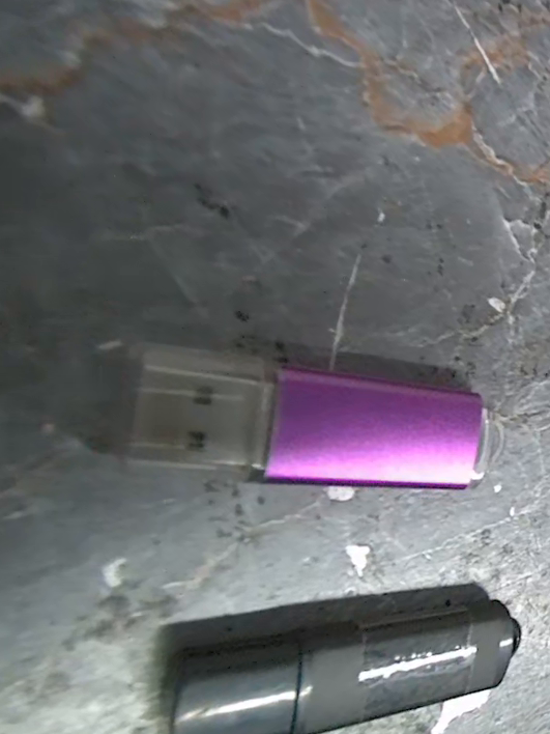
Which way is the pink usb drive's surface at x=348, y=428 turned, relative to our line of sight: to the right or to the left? to the right
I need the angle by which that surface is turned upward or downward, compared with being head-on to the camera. downward by 10°
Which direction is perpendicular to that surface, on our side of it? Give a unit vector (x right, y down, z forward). x=0.26, y=0.11, z=-0.96
